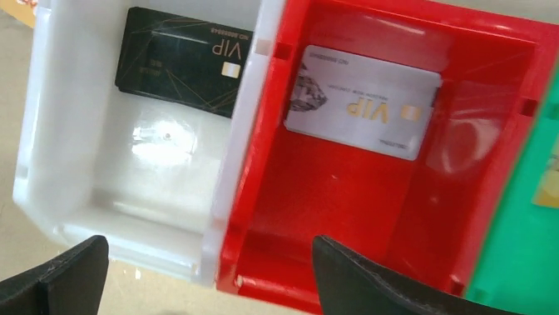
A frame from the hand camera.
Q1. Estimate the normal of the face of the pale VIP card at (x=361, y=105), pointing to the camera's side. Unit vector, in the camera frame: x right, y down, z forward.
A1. (0.05, 0.04, -1.00)

